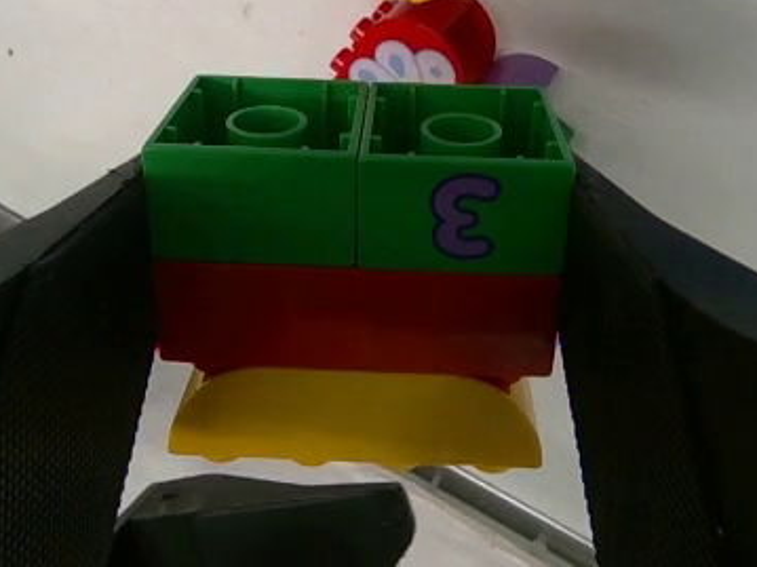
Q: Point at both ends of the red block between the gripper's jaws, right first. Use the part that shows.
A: 558,325 and 150,317
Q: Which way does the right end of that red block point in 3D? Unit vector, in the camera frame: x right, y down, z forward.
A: [1.00, 0.02, -0.06]
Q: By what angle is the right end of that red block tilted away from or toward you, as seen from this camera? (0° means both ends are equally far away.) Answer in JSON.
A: {"direction": "toward", "degrees": 5}
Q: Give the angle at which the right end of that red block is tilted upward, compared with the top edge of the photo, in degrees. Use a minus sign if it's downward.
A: -1
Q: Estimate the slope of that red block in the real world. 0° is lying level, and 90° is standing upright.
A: 24°
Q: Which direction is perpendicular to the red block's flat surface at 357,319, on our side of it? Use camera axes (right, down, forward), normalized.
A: [-0.06, 0.56, -0.83]
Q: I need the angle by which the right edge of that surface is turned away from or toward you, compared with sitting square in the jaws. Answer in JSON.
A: {"direction": "toward", "degrees": 2}
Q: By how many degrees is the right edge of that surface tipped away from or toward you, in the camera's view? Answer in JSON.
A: {"direction": "toward", "degrees": 6}
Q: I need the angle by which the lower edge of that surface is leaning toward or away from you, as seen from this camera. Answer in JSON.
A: {"direction": "away", "degrees": 37}
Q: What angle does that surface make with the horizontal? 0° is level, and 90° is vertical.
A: 25°
